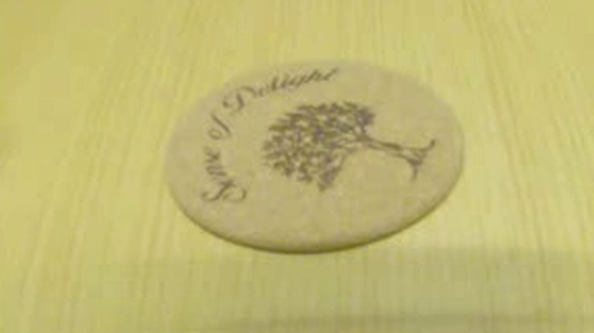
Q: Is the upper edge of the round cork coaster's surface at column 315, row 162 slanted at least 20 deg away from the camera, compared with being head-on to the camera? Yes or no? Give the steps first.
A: Normal (right, down, forward): (-0.10, -0.69, -0.72)
Result: Yes
